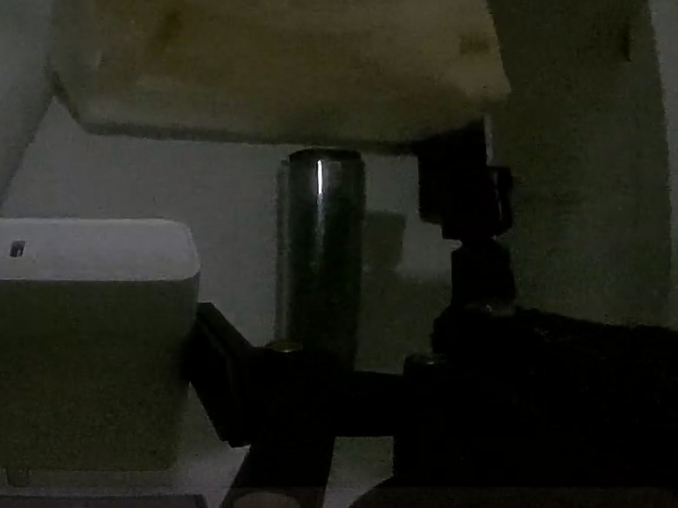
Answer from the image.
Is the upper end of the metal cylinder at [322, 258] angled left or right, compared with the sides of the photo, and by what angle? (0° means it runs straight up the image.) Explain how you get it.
Ends: upper [317, 148]; lower [322, 367]
Result: 1 degree left
